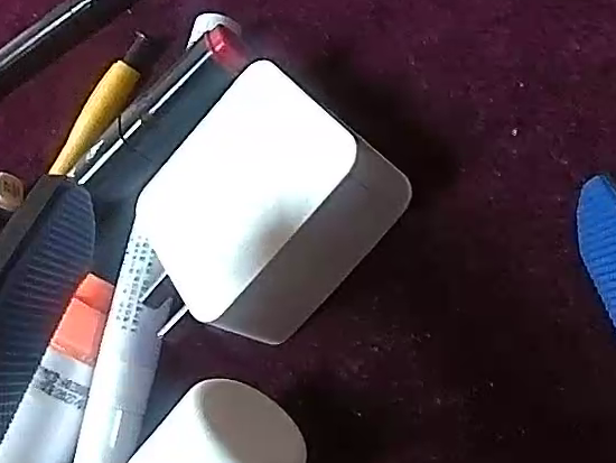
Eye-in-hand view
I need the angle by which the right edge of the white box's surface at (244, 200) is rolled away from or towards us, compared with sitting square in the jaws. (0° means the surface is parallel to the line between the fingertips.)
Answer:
34° towards
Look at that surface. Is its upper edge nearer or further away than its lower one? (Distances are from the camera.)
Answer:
Further away
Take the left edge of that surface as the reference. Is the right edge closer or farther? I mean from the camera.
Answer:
Closer
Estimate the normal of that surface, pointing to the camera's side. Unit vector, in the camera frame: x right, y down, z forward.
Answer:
[-0.58, -0.29, -0.76]
